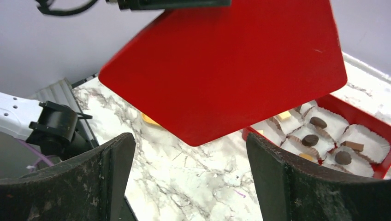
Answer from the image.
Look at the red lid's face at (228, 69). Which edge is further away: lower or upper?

lower

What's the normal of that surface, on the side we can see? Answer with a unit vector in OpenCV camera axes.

[0.03, 0.72, -0.69]

